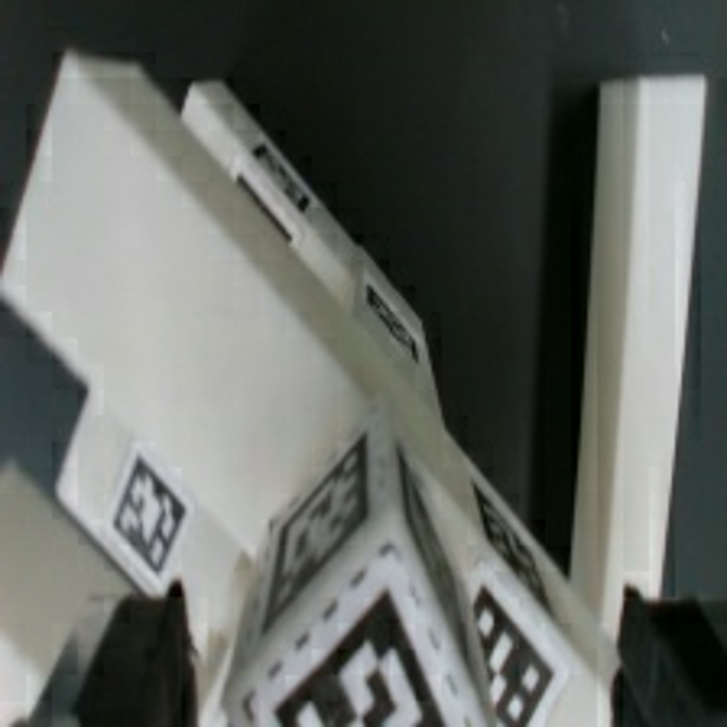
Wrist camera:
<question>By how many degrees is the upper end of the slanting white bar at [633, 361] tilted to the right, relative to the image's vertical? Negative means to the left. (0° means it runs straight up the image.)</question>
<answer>5</answer>
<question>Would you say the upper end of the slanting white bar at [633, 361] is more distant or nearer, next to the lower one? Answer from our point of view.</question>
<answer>nearer</answer>
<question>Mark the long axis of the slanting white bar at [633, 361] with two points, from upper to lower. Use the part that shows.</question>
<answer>[655, 78] and [611, 634]</answer>
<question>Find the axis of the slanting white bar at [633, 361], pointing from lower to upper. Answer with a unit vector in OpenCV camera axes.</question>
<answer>(0.01, -0.97, -0.25)</answer>
